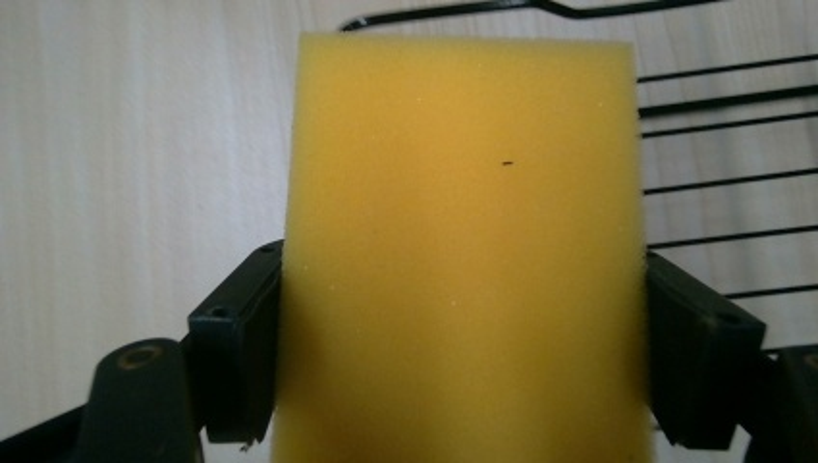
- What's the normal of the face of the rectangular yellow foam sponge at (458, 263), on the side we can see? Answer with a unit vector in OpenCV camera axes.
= (0.00, -0.10, -1.00)
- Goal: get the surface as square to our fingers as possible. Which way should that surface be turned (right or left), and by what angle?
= Turn it right by 1°.
